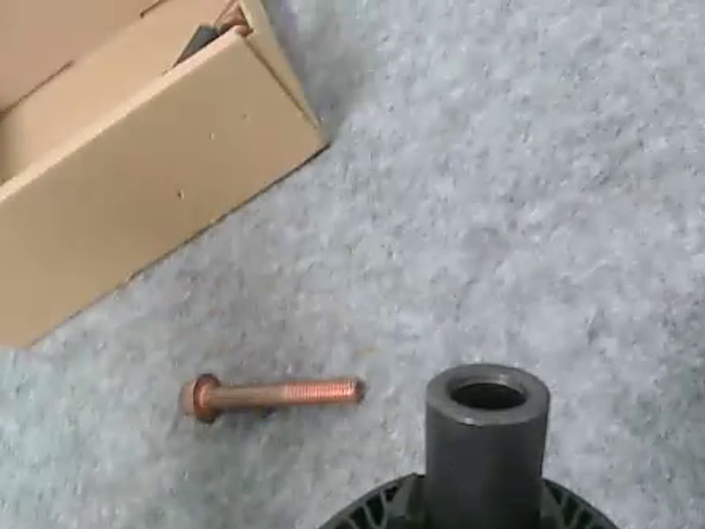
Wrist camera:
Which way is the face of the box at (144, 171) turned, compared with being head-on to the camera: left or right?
right

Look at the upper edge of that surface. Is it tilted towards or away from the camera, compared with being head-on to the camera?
towards

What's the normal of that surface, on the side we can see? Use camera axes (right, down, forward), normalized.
x=0.31, y=0.70, z=-0.64

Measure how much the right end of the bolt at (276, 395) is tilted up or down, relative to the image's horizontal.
up by 4°

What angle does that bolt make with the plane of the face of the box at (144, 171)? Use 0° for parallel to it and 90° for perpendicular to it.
28°

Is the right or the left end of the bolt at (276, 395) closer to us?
right

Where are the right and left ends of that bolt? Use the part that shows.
(365, 389) and (180, 401)

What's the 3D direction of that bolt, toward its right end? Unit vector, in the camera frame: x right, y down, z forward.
x=0.90, y=-0.12, z=-0.43

